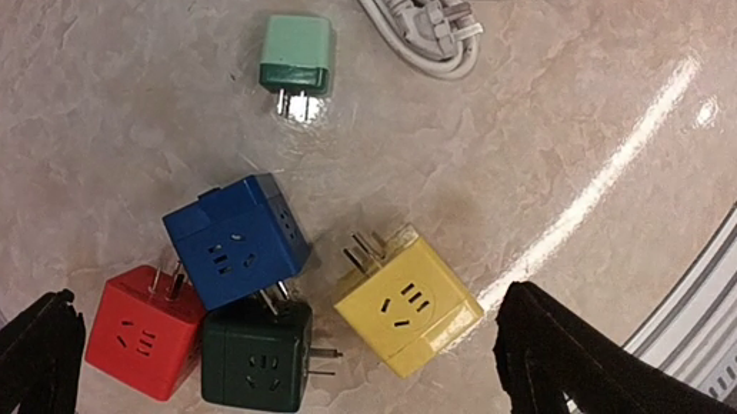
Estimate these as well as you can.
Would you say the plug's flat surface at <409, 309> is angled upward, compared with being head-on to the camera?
No.

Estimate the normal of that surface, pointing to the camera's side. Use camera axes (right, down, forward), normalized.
x=0.01, y=0.08, z=-1.00

